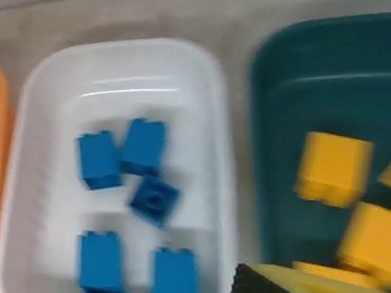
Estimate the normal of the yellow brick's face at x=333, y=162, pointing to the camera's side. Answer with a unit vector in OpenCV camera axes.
x=0.00, y=-0.40, z=-0.92
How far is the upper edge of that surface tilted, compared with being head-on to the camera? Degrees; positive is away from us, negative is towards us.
22
